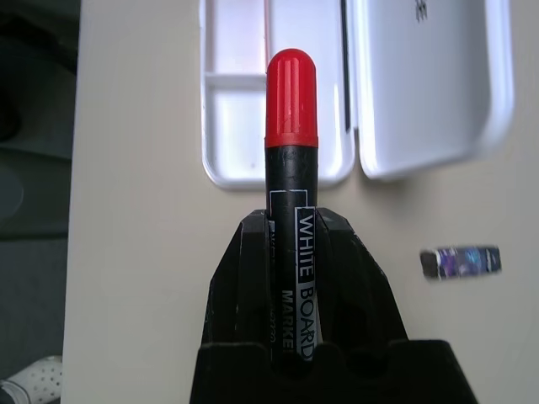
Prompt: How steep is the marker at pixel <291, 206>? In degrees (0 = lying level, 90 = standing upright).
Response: 0 deg.

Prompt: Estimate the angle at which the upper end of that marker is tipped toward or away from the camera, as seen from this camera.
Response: 4 deg away.

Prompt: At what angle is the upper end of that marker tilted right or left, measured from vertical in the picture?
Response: 2 deg left.

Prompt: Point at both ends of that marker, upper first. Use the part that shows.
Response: <286, 49> and <296, 365>

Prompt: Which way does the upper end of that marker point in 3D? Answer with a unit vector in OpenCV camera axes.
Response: x=-0.03, y=-1.00, z=0.07

